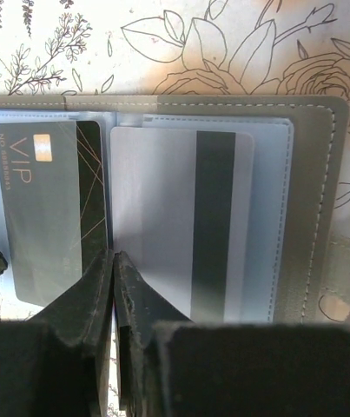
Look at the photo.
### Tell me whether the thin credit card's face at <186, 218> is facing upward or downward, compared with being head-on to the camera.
Down.

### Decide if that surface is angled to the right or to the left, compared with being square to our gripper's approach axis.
Left.

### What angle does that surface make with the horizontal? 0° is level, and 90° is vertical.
5 degrees.

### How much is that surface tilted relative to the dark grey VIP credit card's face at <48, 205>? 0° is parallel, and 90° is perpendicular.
2 degrees.

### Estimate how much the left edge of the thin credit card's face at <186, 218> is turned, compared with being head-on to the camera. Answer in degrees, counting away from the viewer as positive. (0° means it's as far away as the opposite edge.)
17

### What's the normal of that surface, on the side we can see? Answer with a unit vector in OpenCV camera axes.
(-0.30, 0.25, -0.92)

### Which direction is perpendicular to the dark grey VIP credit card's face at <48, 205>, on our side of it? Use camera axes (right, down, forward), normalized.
(-0.33, 0.27, -0.90)

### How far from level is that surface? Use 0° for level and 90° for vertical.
4 degrees.

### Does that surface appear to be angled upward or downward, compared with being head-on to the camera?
Down.

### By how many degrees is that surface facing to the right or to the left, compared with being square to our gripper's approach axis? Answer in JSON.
{"direction": "left", "degrees": 32}

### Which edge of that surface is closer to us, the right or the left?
Right.

